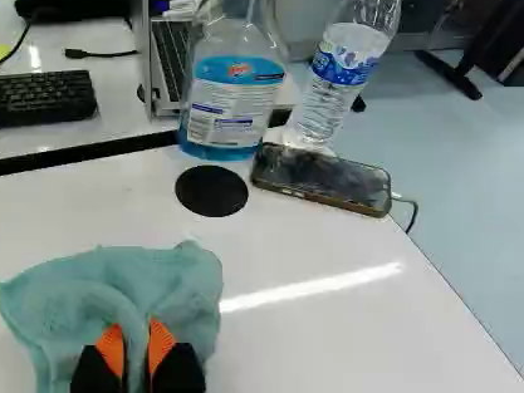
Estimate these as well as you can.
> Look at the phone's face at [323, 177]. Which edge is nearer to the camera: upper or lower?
the lower edge
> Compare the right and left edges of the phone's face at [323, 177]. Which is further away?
the right edge
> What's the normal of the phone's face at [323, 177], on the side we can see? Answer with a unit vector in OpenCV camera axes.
(0.30, -0.68, -0.67)
